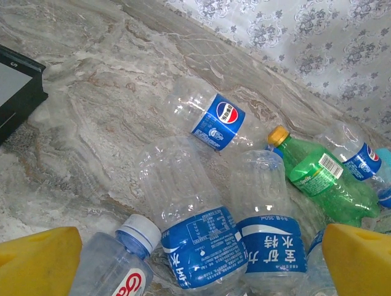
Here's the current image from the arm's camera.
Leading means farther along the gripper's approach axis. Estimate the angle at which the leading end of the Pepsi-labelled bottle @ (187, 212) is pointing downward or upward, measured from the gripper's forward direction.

36 degrees upward.

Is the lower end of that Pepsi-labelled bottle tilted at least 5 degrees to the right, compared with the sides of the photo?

Yes.

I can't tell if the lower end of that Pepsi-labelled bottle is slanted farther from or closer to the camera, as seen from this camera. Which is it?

Closer to the camera.

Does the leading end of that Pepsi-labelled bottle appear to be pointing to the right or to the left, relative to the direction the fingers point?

To the left.

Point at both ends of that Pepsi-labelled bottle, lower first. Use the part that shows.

(220, 294) and (158, 141)

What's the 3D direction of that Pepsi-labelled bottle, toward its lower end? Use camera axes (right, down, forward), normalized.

[0.39, 0.80, -0.45]

